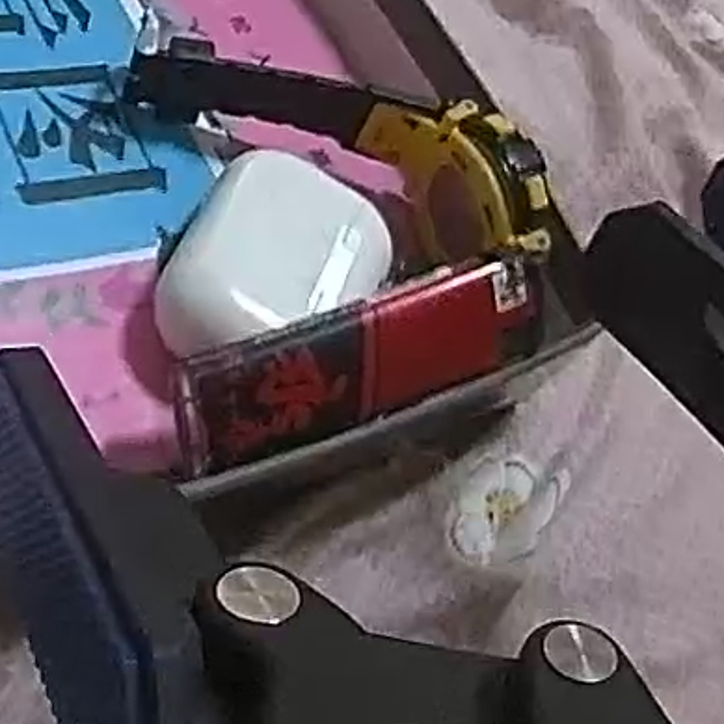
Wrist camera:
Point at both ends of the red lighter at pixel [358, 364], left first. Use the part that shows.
[174, 429] and [537, 291]
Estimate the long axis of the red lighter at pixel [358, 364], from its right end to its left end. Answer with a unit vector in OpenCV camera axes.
[-0.86, 0.28, -0.43]
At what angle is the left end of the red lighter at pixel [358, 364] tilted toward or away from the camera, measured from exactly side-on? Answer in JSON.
{"direction": "toward", "degrees": 26}
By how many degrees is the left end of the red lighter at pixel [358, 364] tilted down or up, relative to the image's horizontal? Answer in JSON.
{"direction": "down", "degrees": 21}
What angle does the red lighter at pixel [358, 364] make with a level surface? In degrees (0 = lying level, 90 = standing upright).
17 deg
